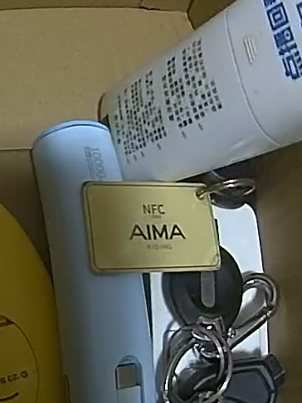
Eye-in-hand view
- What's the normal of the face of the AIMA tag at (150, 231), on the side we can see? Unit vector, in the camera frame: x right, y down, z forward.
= x=0.29, y=-0.34, z=-0.89
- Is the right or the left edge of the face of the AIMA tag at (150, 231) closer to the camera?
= the left edge
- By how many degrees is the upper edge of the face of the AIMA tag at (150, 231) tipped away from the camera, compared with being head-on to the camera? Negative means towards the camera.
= 17
